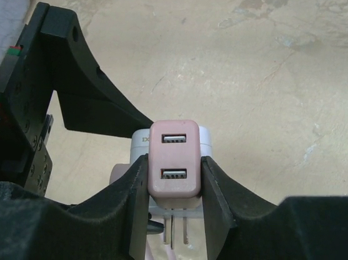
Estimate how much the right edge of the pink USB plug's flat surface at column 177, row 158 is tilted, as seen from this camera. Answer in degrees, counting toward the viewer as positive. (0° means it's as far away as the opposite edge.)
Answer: 5
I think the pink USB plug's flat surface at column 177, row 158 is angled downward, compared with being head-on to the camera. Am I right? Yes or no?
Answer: no
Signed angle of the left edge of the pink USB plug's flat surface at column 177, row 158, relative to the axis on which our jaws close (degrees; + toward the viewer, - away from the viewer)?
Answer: -4
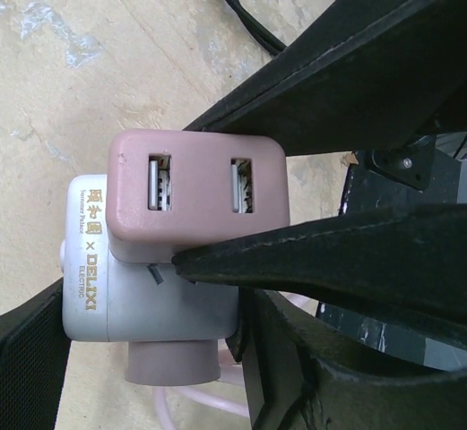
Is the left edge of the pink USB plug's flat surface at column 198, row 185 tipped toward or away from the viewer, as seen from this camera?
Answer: toward
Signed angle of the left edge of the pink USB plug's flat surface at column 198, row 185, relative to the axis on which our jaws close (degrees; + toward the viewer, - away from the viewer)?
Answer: 6
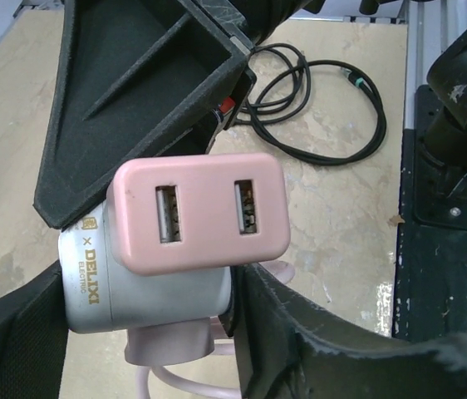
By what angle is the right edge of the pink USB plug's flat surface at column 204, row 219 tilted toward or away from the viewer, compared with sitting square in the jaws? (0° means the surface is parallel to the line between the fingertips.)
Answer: 8° away
